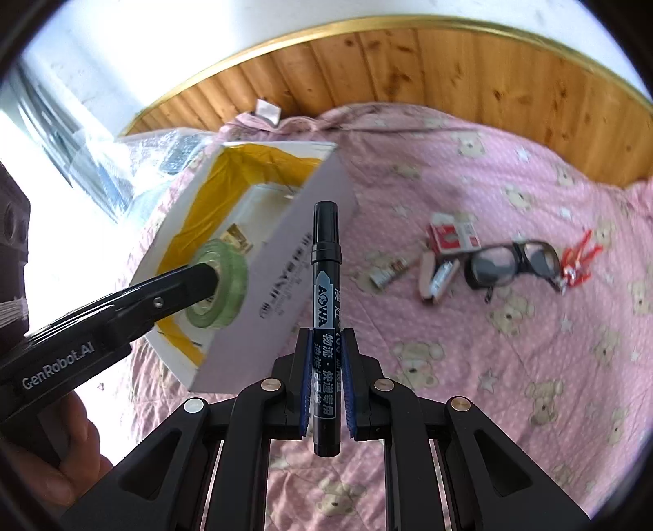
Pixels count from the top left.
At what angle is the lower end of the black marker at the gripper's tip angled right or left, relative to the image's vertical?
0°

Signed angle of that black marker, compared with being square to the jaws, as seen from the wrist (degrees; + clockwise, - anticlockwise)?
-1

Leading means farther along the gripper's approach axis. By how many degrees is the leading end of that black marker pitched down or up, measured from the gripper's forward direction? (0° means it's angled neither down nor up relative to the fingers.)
57° up

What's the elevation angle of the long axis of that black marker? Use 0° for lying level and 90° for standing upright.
9°

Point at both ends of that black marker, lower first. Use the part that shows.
(327,456) and (325,201)

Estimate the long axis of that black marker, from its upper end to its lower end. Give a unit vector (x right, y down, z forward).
(0.01, 0.95, -0.32)

